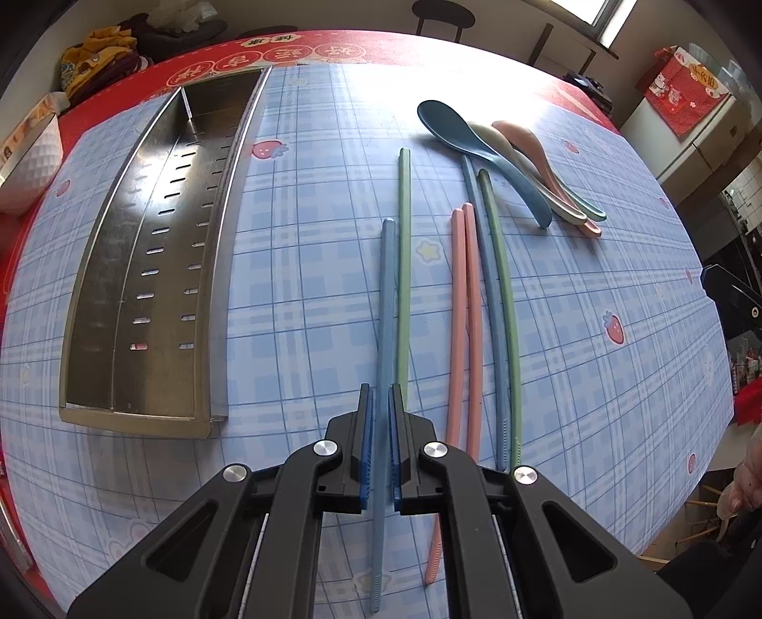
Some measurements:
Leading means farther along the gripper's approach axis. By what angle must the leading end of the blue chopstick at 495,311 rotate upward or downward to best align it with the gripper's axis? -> Turn it 55° downward.
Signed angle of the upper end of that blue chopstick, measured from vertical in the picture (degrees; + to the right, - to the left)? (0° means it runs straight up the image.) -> -7
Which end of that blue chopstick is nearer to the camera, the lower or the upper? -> The lower end.
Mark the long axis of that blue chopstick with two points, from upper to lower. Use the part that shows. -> 465,155 and 501,471
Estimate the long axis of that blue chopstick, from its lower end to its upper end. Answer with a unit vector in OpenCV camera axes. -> x=0.02, y=-0.94, z=0.35
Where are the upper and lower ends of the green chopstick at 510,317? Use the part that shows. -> 481,169 and 515,468
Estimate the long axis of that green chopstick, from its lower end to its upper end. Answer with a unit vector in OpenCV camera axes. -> x=0.03, y=-0.94, z=0.35
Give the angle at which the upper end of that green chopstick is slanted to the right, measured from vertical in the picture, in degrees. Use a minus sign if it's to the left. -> -6
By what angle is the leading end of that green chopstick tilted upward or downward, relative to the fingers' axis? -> 56° upward.
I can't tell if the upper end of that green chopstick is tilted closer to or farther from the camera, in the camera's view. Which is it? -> Farther from the camera.
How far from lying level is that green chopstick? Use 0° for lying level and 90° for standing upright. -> 1°.
